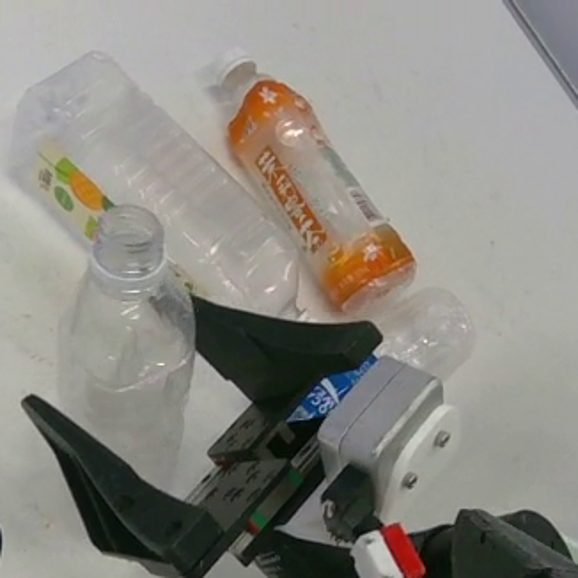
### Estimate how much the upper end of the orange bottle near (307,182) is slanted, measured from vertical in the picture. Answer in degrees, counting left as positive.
33

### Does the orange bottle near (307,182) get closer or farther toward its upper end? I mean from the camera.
Farther

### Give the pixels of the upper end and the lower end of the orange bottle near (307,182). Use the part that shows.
(225,56) and (383,299)

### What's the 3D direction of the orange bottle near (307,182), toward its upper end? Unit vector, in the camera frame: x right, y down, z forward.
(-0.52, -0.81, 0.25)

